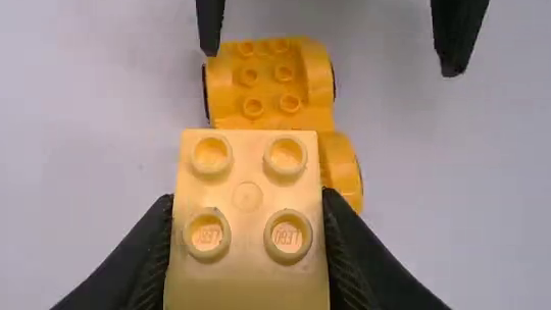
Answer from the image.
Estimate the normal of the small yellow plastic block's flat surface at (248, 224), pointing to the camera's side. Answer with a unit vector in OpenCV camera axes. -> [0.03, -0.28, -0.96]
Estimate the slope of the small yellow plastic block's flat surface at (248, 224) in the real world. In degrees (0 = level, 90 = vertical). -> 6°
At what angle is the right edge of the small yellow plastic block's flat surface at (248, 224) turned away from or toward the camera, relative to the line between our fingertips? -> toward the camera by 2°
